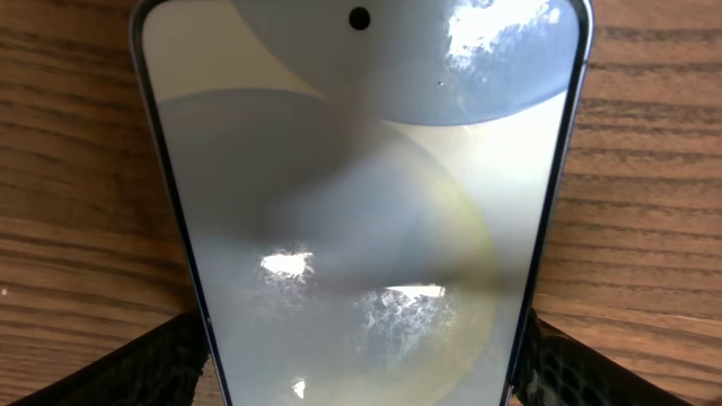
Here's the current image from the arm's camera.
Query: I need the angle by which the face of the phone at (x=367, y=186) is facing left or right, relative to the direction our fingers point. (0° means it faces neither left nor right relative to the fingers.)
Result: 1° left.
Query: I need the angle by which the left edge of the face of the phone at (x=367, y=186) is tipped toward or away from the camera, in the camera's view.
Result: 0°.
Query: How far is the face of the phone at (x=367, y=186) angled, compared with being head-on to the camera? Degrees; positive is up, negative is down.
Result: -21
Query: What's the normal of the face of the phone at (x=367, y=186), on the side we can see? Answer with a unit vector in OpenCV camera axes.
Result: x=-0.02, y=0.40, z=-0.92
